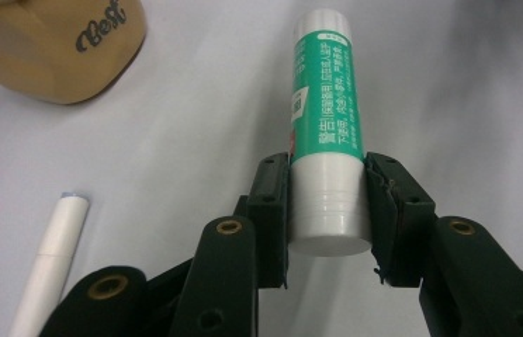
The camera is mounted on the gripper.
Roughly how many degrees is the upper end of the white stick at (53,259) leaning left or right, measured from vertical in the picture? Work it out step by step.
Ends: upper (75,193); lower (26,336)
Result: Right by 19°
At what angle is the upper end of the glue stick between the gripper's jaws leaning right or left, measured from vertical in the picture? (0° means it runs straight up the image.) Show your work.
Ends: upper (320,10); lower (330,256)
Result: Left by 2°
